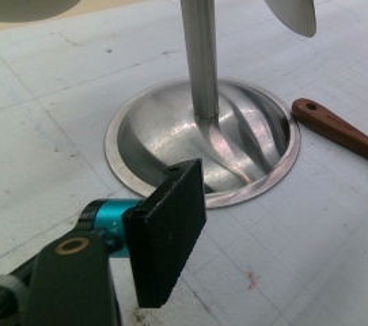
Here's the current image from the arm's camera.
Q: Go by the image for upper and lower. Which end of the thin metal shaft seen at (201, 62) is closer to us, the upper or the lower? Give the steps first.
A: Ends: upper (197, 0); lower (206, 118)
Axis, lower to upper (right, down, forward): x=-0.11, y=-0.68, z=-0.72
Result: upper
